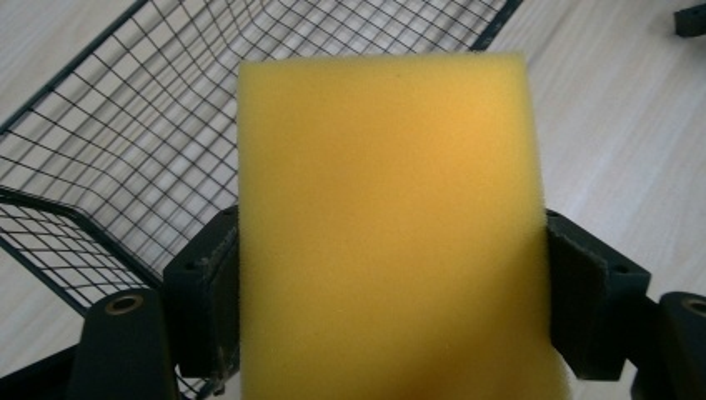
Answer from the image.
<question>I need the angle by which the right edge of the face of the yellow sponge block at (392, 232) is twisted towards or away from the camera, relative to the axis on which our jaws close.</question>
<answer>1 degree away</answer>
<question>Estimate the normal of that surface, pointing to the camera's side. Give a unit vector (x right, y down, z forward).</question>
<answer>[0.02, -0.08, -1.00]</answer>
